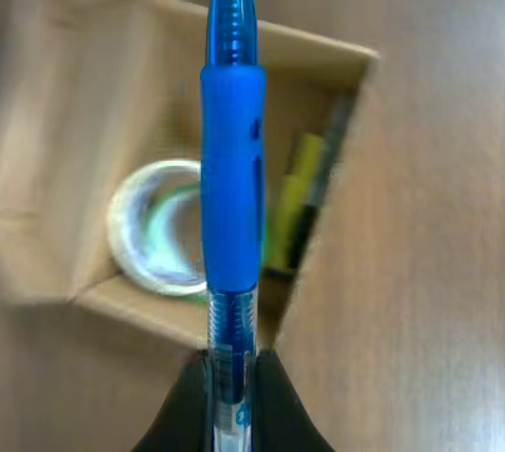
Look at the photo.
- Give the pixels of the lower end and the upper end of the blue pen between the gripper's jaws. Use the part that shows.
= column 233, row 451 and column 230, row 0
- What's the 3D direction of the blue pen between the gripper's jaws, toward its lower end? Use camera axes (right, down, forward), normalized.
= [-0.01, 0.93, 0.36]
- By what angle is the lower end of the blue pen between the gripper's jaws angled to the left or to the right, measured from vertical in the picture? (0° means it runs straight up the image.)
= 0°
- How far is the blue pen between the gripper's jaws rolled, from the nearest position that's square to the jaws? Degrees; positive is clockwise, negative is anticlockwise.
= -1
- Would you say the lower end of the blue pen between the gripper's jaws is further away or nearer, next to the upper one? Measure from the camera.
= further away
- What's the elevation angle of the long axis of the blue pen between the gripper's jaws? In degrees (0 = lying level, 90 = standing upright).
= 14°
